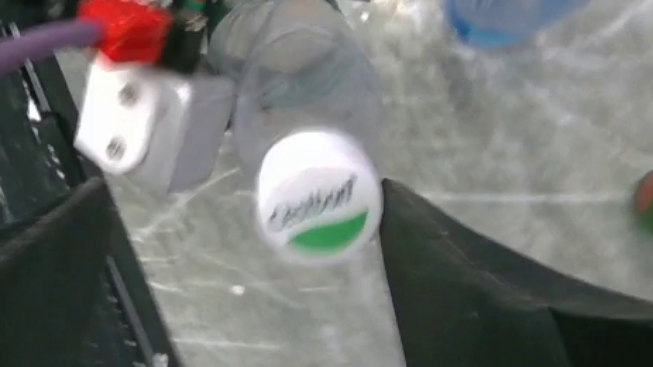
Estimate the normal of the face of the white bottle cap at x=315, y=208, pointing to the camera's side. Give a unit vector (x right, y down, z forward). (0.03, 0.38, -0.92)
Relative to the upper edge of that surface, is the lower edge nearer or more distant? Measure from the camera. More distant.
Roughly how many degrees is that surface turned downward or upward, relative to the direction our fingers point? Upward by 34 deg.
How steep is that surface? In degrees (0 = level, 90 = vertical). 16 deg.
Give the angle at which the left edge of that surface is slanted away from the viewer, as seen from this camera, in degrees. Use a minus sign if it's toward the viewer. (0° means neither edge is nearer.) -1
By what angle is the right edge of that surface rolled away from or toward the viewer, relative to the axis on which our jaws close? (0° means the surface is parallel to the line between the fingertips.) Toward the viewer by 4 deg.
